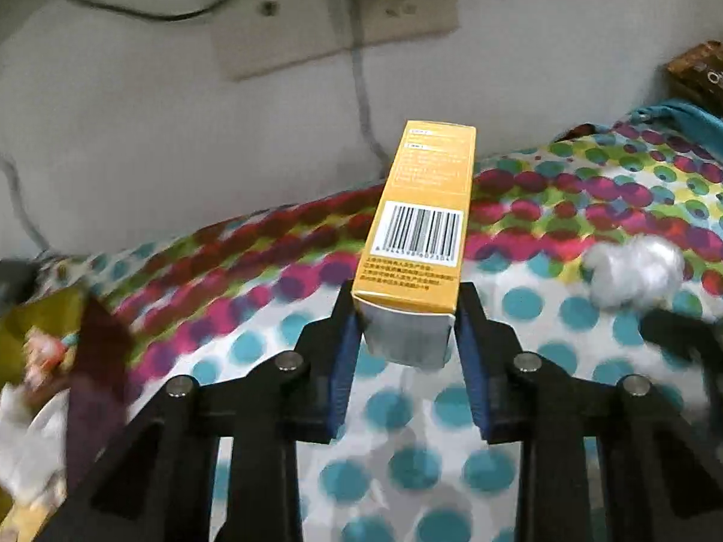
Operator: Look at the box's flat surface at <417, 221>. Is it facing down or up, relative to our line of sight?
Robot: up
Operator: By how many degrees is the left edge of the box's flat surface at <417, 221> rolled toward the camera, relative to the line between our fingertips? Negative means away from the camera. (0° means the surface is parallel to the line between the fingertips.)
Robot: -1
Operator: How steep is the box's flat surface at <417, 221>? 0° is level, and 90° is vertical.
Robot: 10 degrees
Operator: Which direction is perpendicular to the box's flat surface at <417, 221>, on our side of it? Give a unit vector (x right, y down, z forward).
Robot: [-0.10, -0.53, -0.84]
